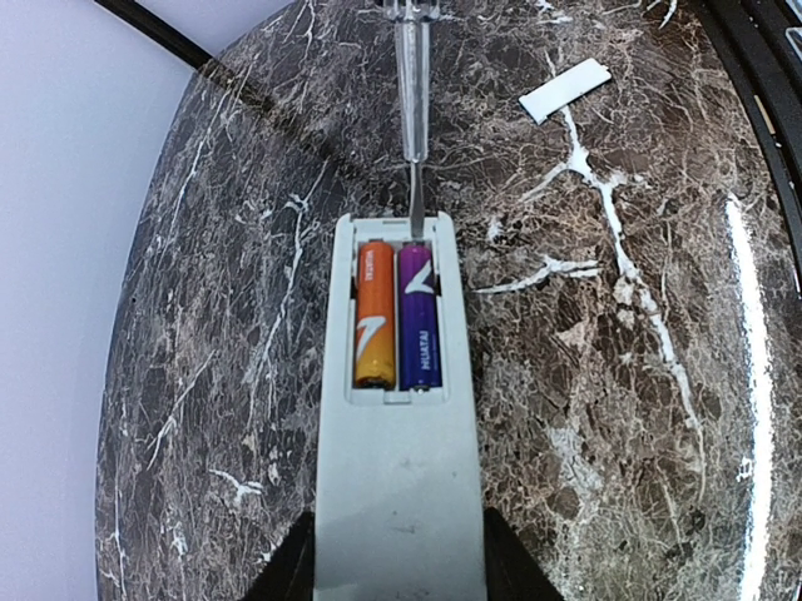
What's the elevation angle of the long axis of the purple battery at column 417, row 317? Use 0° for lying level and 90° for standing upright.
13 degrees.
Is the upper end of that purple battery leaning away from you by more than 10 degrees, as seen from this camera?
Yes.
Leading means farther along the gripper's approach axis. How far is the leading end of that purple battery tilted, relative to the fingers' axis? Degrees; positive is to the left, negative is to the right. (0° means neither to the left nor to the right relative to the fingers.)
0
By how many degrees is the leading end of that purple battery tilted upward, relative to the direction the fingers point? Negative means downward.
32
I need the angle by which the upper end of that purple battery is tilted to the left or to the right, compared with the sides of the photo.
3 degrees left.
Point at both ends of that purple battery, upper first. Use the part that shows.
column 414, row 244 and column 420, row 390
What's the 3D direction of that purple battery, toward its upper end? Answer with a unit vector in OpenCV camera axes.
(-0.02, -0.83, 0.56)
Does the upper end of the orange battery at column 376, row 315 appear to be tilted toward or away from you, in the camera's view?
Away.
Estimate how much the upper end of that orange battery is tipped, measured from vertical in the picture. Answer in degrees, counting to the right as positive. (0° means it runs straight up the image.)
1
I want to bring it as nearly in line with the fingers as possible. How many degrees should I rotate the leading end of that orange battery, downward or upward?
Turn it 32 degrees down.
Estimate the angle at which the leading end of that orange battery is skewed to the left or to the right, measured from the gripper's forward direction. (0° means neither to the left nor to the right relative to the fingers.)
0 degrees.
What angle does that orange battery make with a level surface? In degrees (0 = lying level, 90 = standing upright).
13 degrees.
